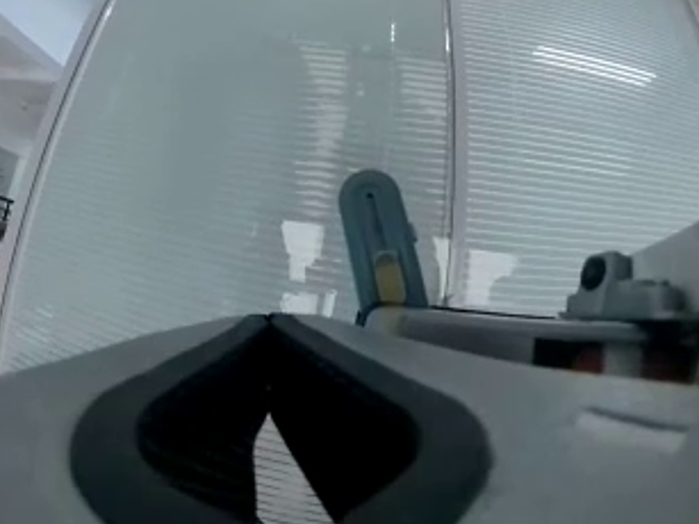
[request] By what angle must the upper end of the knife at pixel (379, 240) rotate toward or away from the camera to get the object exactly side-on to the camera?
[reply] turn it toward the camera by 8 deg
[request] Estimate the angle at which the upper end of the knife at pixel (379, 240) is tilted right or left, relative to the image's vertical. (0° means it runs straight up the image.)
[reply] left by 14 deg
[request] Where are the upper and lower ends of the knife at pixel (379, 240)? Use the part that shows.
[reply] (361, 170) and (396, 315)
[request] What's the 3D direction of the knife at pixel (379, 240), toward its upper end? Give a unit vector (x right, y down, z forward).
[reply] (-0.20, -0.98, 0.09)
